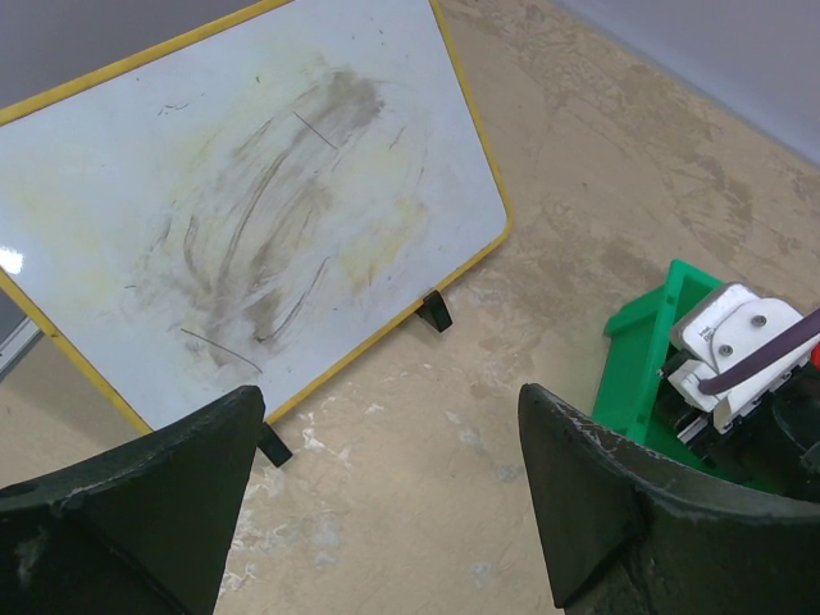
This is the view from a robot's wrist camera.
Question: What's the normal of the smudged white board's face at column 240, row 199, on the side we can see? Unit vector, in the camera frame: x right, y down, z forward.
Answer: [0.54, 0.19, -0.82]

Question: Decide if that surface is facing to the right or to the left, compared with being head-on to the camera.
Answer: right

